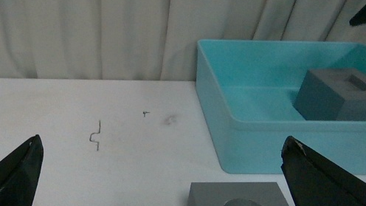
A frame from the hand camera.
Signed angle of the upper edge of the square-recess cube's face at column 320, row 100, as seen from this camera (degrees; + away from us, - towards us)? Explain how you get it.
Normal (right, down, forward): x=-0.98, y=0.03, z=-0.20
Result: -4
